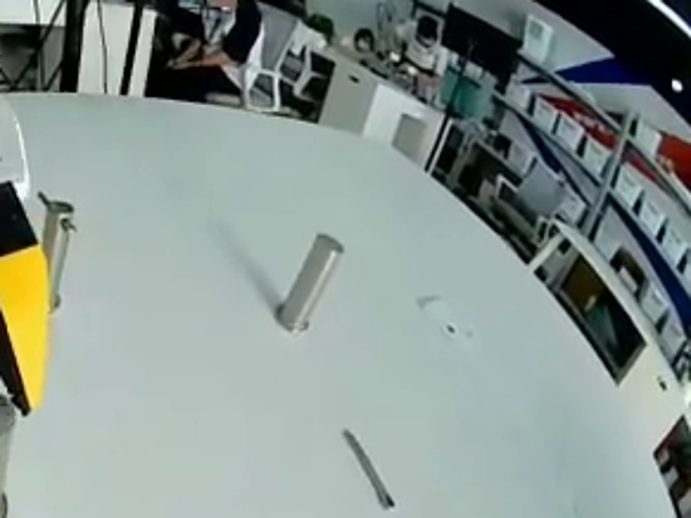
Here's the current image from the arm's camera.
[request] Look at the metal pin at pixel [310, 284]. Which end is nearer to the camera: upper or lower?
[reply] The upper end.
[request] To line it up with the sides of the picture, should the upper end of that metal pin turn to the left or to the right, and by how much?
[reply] Turn it 26 deg to the left.
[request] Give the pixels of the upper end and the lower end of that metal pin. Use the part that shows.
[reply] [332, 238] and [287, 329]
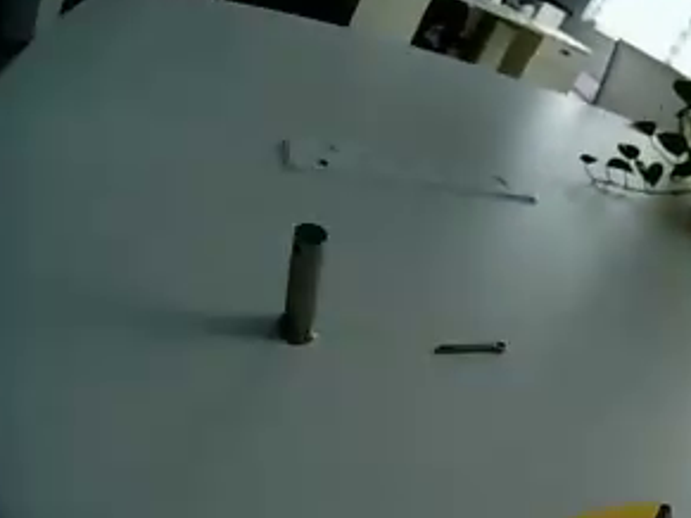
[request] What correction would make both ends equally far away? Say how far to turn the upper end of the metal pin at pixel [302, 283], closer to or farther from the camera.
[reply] Turn it 37 deg farther from the camera.
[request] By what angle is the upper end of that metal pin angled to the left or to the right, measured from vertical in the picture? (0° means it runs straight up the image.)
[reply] 7 deg to the right.
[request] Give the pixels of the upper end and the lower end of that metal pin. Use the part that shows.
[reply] [312, 224] and [296, 344]
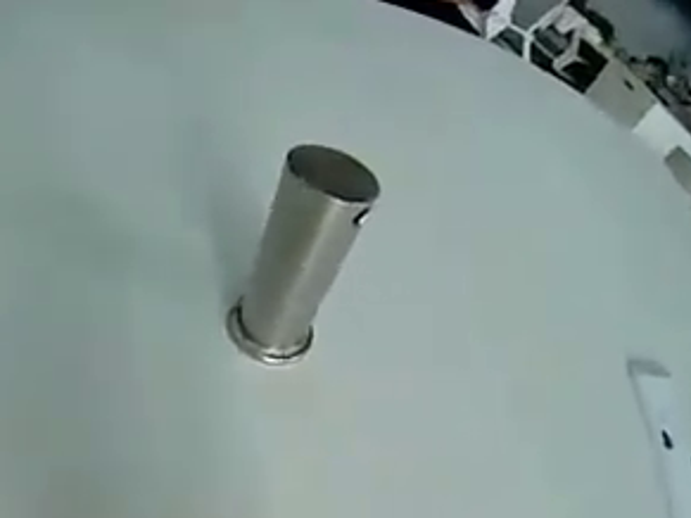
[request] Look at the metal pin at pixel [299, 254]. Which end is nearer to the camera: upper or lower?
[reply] The upper end.
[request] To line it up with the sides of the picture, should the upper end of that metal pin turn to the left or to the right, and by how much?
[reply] Turn it 20 deg to the left.
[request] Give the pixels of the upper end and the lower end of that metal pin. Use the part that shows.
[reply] [336, 150] and [259, 361]
